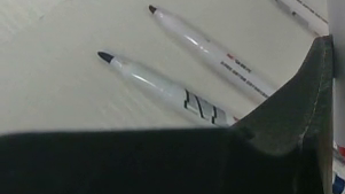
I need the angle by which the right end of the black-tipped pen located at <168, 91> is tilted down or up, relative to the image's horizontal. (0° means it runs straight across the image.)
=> Down by 29°
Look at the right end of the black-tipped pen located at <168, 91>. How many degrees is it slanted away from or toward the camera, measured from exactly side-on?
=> Toward the camera by 2°
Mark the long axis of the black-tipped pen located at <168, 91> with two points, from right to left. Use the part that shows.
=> <233, 127> and <98, 52>
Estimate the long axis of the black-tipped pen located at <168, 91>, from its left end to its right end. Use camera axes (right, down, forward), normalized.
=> [0.85, 0.53, -0.02]
